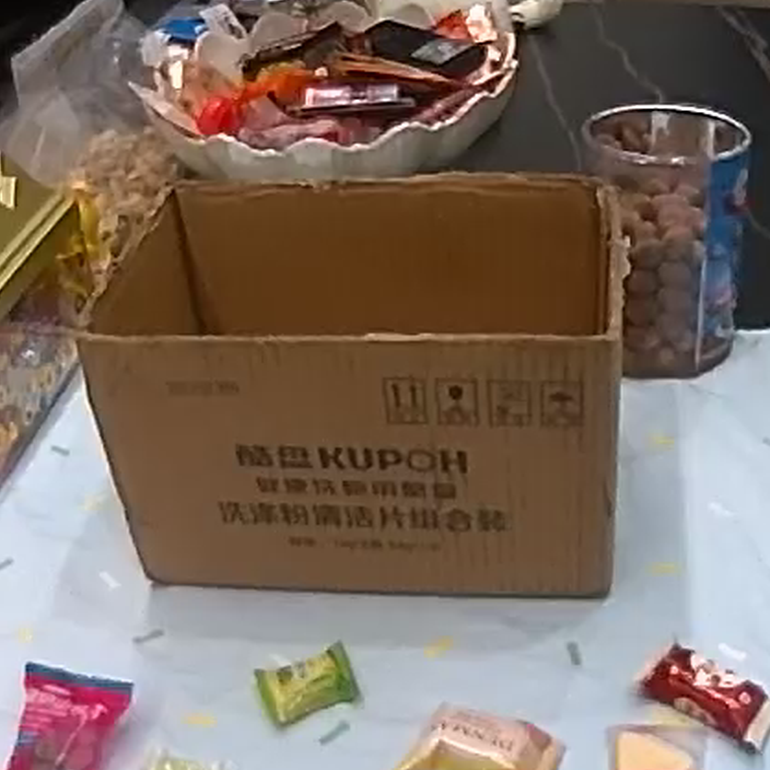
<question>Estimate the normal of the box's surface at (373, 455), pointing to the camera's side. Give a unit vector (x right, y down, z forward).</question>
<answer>[-0.16, 0.60, -0.78]</answer>
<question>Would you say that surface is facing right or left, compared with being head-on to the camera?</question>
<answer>Left.</answer>
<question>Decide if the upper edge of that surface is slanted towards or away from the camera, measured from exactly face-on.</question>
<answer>Towards.</answer>
